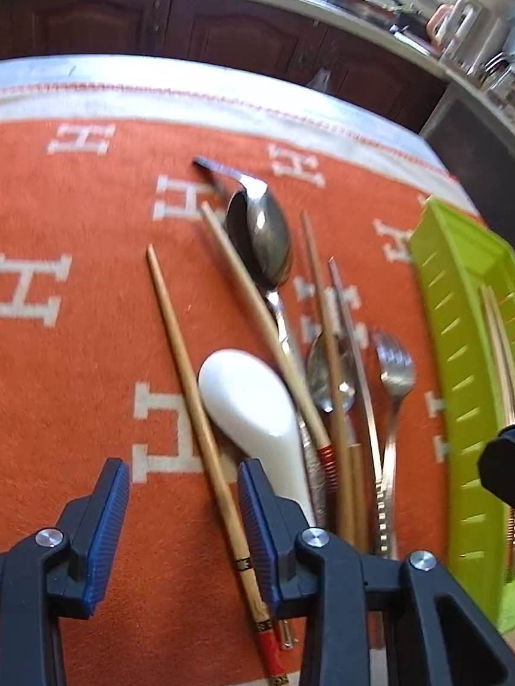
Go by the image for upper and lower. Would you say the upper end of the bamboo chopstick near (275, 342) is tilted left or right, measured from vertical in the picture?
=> Left.
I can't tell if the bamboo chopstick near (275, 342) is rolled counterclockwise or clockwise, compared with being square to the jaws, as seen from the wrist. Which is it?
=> Counterclockwise.
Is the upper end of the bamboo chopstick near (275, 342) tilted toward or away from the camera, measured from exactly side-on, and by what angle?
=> Away by 17°.
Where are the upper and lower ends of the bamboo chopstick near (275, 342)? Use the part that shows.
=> (200, 203) and (340, 485)
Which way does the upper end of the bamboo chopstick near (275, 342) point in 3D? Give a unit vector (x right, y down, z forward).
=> x=-0.42, y=-0.87, z=0.26
